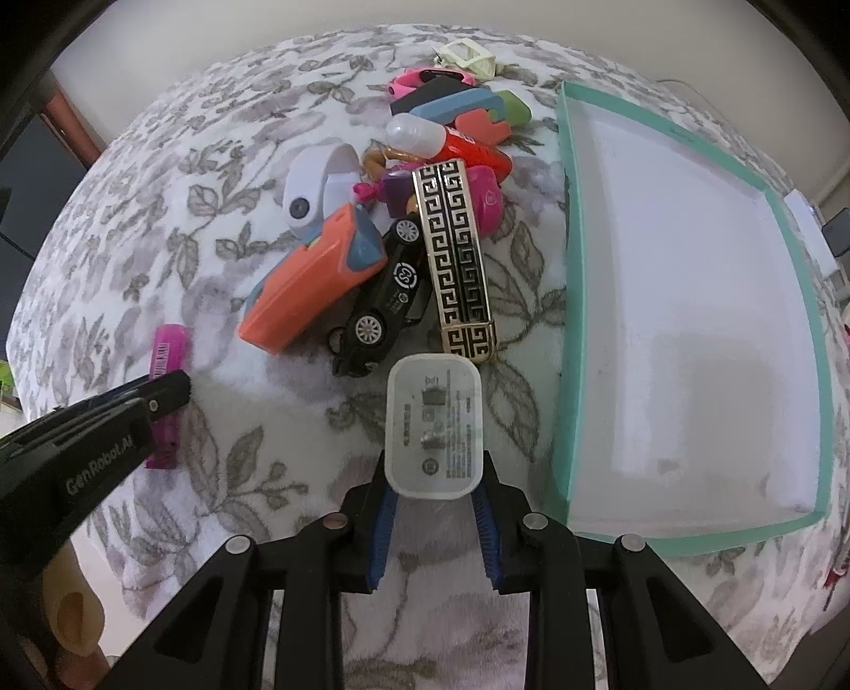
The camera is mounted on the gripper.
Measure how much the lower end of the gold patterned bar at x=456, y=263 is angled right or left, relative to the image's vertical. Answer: 10 degrees right.
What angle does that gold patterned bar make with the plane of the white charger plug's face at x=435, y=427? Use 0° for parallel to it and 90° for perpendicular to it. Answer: 31 degrees.
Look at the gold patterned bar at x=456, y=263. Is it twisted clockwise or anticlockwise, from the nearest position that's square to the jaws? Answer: Anticlockwise.
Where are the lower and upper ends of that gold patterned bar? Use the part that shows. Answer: x=472, y=364 and x=437, y=162
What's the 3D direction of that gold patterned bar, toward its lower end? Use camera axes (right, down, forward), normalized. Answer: x=0.18, y=0.97, z=0.19
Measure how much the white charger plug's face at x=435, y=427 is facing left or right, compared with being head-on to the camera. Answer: 3 degrees left.
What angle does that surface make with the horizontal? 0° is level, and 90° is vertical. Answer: 2 degrees.
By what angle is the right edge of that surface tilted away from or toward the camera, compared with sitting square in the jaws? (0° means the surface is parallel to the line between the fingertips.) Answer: 4 degrees toward.
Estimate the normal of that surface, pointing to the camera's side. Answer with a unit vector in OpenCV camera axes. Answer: x=-0.09, y=-0.34, z=-0.94
